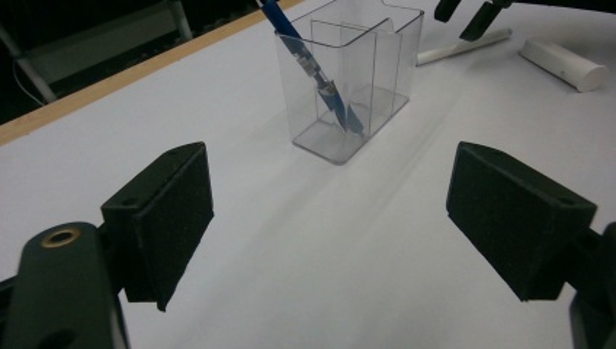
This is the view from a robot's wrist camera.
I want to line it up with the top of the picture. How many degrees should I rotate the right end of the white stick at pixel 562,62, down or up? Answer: turn it up by 28 degrees
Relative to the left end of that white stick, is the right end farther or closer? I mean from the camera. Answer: closer
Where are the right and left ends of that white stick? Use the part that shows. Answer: 602,83 and 525,43
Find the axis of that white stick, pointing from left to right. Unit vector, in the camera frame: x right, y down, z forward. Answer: x=0.19, y=0.67, z=-0.72
